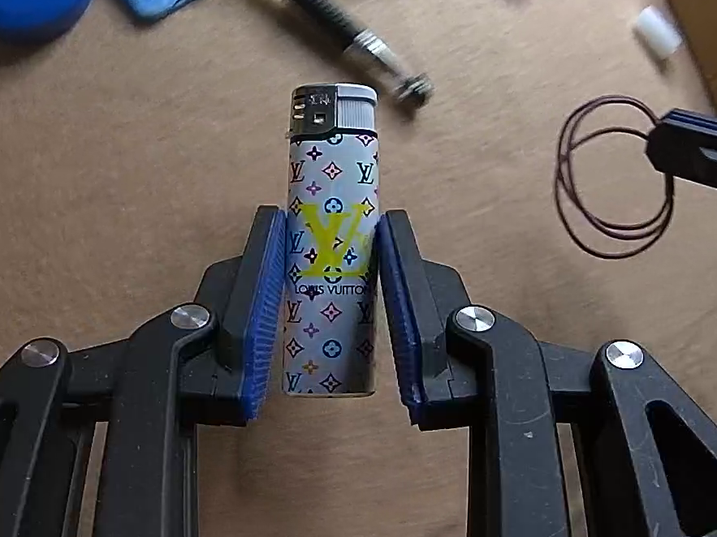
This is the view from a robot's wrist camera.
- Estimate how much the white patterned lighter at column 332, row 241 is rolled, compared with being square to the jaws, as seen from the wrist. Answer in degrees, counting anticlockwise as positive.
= -3
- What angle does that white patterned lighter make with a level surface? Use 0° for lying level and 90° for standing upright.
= 1 deg.
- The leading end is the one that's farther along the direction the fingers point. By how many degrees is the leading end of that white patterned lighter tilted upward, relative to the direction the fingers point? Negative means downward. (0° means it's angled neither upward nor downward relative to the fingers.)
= 49
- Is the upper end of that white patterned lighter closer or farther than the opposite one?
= Farther.
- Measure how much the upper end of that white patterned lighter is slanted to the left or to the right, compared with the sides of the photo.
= 3 deg to the right.
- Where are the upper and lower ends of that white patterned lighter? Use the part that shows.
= column 339, row 84 and column 325, row 398
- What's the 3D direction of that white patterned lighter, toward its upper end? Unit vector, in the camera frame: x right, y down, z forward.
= x=0.03, y=-1.00, z=0.09
